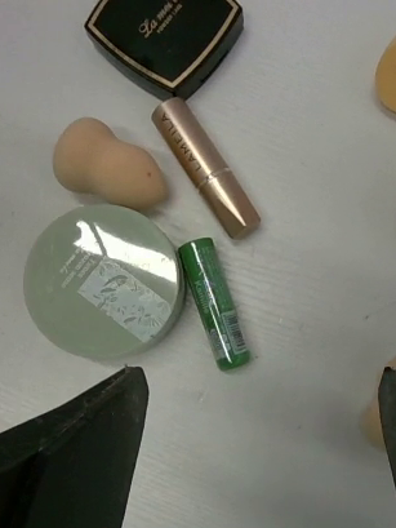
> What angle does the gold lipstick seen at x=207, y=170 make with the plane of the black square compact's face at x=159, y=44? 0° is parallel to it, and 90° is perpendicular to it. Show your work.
Ends: upper x=161, y=103; lower x=250, y=232
Axis, lower to upper (right, down, forward): x=-0.54, y=-0.82, z=0.19
Other normal: x=-0.09, y=-0.12, z=-0.99
Result: 2 deg.
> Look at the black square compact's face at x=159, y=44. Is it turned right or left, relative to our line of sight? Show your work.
Normal (right, down, forward): x=-0.09, y=-0.12, z=-0.99
Result: Left.
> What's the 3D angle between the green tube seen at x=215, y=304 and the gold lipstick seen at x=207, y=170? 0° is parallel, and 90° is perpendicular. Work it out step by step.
Ends: upper x=192, y=241; lower x=238, y=366
Axis, lower to upper (right, down, forward): x=-0.34, y=-0.93, z=0.17
Other ends: upper x=161, y=103; lower x=250, y=232
Other axis, lower to upper: x=-0.54, y=-0.82, z=0.19
Result: 14 deg.
